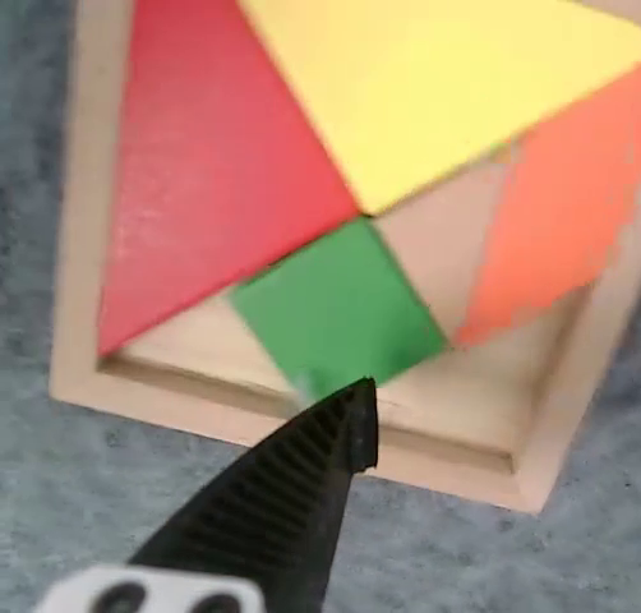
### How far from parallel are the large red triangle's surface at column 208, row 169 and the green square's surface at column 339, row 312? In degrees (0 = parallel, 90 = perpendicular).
5°.

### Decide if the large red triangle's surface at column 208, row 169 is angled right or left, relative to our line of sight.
Left.

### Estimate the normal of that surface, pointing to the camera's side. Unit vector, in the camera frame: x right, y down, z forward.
[-0.16, 0.30, -0.94]

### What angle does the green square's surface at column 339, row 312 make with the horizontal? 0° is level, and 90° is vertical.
2°.

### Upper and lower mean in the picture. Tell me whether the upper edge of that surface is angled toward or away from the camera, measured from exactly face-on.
Toward.

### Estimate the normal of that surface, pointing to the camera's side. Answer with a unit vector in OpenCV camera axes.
[-0.11, 0.36, -0.92]

